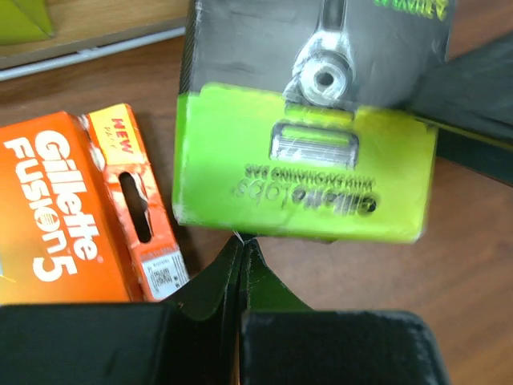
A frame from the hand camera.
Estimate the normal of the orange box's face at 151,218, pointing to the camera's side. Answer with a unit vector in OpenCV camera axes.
[0.12, -0.01, -0.99]

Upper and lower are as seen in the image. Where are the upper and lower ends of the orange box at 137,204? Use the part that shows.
102,107 and 170,295

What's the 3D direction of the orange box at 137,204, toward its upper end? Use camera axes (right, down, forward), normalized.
[-0.33, -0.94, -0.03]

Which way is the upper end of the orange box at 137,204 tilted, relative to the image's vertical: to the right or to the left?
To the left.

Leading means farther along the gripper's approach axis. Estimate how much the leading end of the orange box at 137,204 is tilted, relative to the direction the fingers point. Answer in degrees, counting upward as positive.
44

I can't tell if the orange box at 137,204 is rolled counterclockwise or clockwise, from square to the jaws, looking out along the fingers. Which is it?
Counterclockwise.

